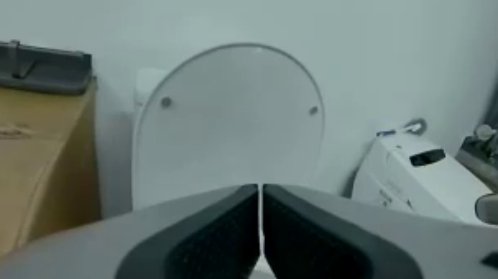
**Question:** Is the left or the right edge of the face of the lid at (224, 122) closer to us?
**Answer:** Left.

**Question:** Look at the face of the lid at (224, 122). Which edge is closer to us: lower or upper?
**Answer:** Upper.

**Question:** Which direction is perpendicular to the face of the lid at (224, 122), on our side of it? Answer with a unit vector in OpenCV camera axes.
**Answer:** [0.37, 0.43, -0.82]

